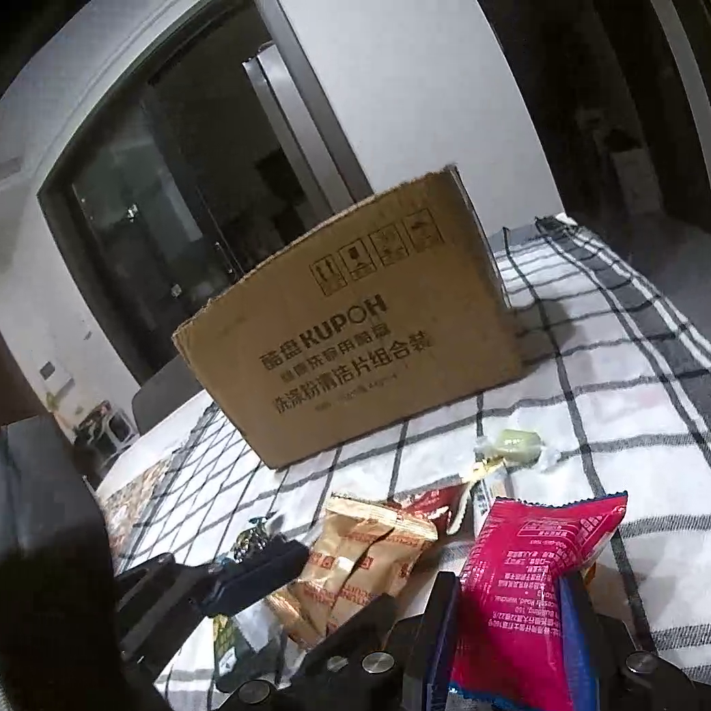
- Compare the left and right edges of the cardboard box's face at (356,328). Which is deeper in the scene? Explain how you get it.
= Normal (right, down, forward): (-0.22, 0.47, -0.85)
Result: Left.
